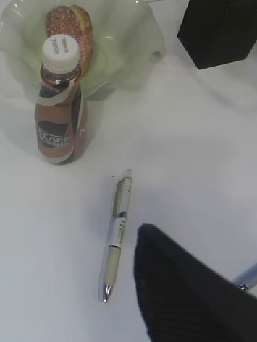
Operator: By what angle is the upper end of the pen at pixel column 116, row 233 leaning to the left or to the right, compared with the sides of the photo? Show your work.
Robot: Ends: upper column 126, row 169; lower column 106, row 302
Result: 8° right
